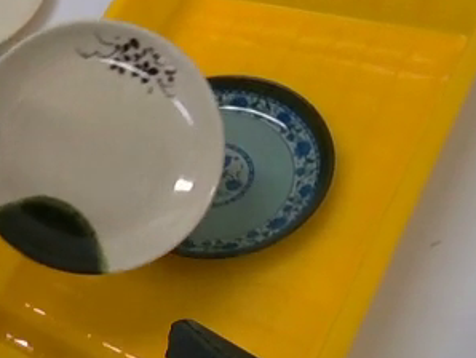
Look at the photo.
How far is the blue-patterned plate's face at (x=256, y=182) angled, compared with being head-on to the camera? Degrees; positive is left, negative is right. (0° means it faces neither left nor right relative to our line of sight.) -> 6
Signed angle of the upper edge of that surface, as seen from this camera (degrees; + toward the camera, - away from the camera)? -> -30
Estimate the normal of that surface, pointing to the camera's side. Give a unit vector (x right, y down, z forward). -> x=-0.11, y=-0.50, z=-0.86
